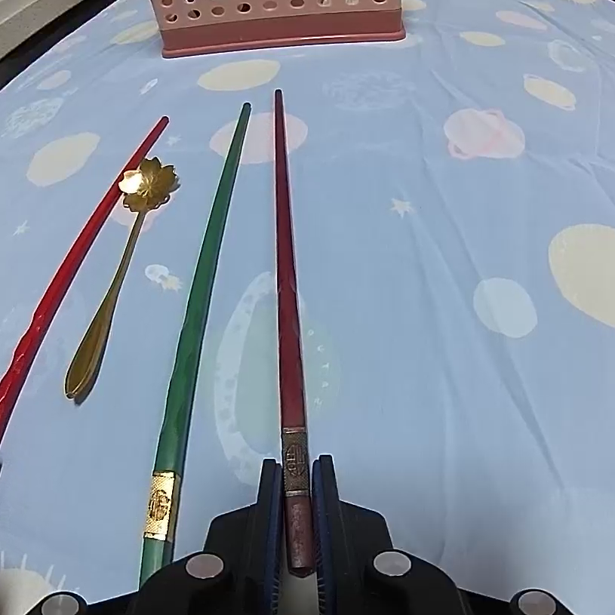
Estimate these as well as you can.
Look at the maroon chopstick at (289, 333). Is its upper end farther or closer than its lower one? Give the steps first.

Ends: upper (277, 90); lower (302, 577)
Axis, lower to upper (right, down, forward): (-0.06, -0.79, 0.61)
Result: farther

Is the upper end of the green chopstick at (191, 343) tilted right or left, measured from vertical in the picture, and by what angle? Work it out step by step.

Ends: upper (249, 103); lower (154, 586)
Result: 11° right

